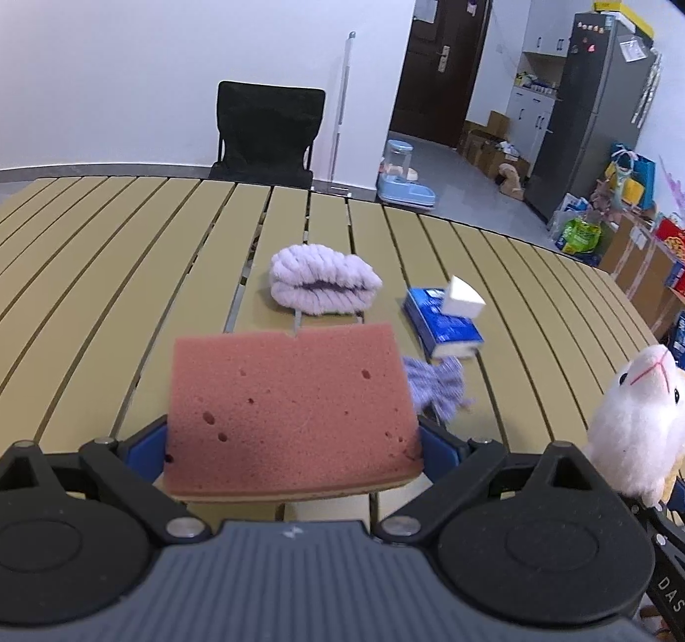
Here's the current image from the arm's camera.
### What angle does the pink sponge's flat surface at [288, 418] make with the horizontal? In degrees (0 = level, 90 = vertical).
17°

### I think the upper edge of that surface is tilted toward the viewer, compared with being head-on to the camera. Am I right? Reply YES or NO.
NO

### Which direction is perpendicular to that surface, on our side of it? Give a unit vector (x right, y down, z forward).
[0.12, -0.53, -0.84]

